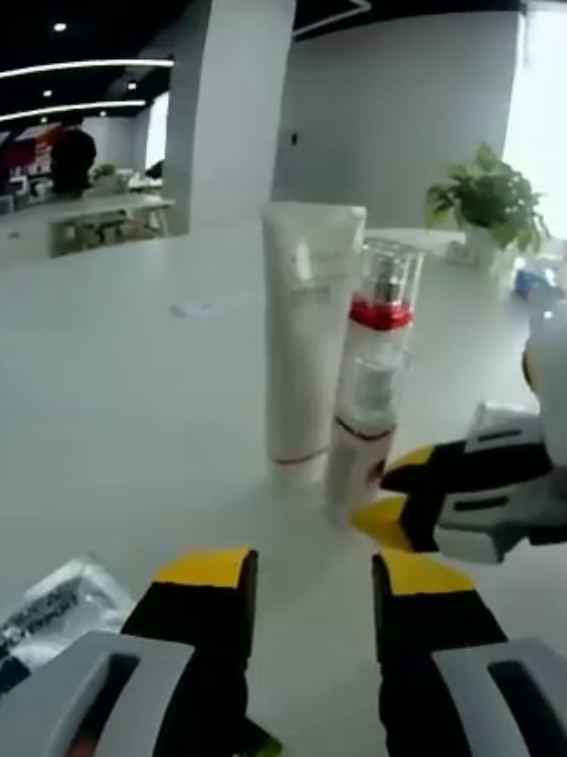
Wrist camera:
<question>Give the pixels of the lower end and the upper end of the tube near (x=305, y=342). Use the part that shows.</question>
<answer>(x=295, y=482) and (x=315, y=203)</answer>
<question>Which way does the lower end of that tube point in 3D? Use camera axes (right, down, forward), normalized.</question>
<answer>(-0.04, 0.87, 0.49)</answer>
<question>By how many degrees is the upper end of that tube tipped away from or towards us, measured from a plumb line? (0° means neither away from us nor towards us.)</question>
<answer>2 degrees away from us.</answer>
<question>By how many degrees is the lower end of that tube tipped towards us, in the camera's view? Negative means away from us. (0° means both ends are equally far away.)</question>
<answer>-27</answer>
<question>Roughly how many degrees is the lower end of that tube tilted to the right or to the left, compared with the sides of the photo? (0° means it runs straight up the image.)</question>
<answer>4 degrees to the left.</answer>
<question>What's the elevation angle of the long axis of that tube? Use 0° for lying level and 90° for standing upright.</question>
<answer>88 degrees.</answer>
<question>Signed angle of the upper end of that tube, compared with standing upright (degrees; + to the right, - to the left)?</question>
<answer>-1</answer>
